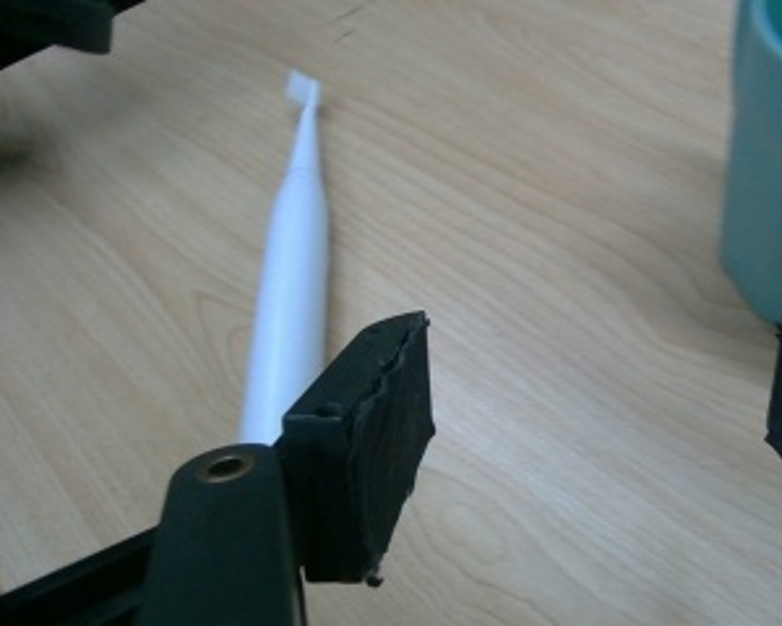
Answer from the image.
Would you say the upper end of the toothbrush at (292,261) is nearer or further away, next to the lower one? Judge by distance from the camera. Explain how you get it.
Ends: upper (314,76); lower (272,442)
Axis, lower to upper (right, down, forward): (-0.02, -0.79, 0.62)
Result: Further away.
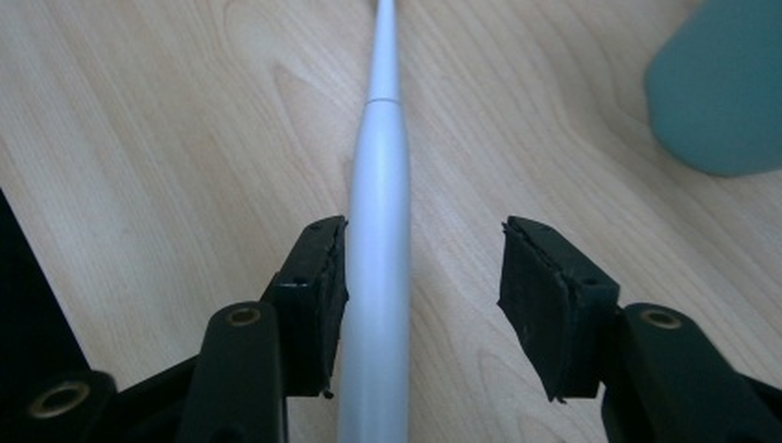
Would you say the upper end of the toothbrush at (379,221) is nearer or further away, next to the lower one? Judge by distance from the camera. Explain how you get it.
Ends: upper (386,0); lower (373,442)
Axis, lower to upper (right, down, forward): (0.02, -0.96, 0.27)
Result: Further away.
